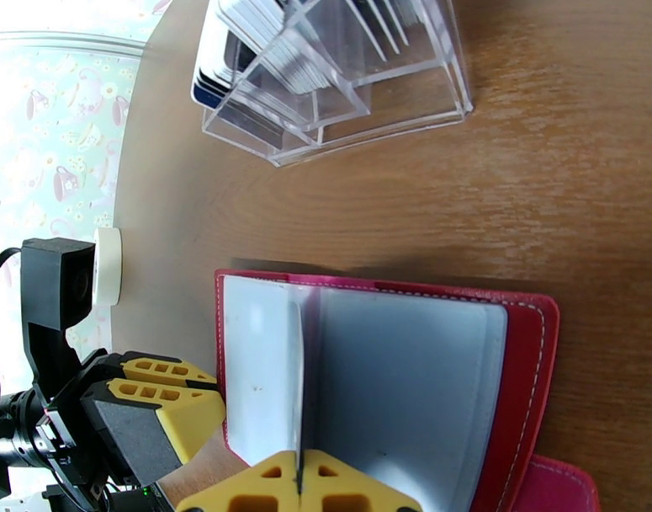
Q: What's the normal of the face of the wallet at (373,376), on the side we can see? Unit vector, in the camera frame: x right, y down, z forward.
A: (-0.71, -0.03, -0.70)
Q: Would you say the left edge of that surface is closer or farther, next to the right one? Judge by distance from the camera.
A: Farther.
